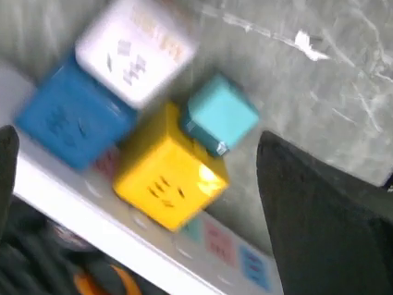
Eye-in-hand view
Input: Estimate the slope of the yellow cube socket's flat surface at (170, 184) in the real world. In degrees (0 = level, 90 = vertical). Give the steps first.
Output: Normal (right, down, forward): x=0.08, y=0.52, z=-0.85
Up: x=0.07, y=0.52, z=-0.85
Result: 1°
